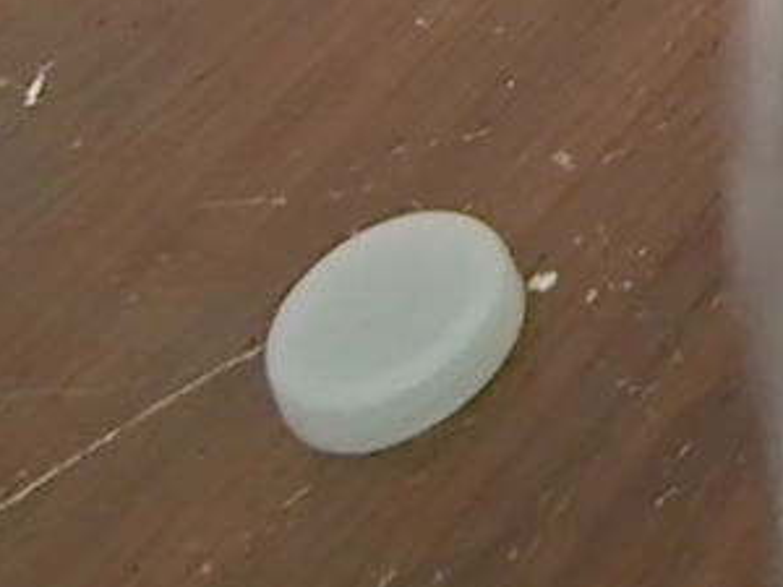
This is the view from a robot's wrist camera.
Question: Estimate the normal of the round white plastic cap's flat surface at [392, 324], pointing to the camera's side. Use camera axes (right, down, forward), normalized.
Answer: [-0.24, -0.69, -0.69]

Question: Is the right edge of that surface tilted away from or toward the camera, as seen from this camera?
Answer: toward

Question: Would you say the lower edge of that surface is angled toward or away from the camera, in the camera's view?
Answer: toward

